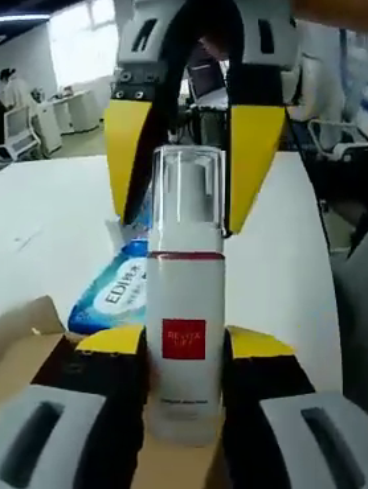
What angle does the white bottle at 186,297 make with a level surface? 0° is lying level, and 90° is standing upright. 46 degrees
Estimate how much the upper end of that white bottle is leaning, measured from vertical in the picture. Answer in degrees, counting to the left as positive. -1
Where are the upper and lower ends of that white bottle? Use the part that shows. 187,147 and 184,444
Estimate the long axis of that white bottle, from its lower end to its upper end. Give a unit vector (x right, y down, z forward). [0.01, -1.00, 0.08]
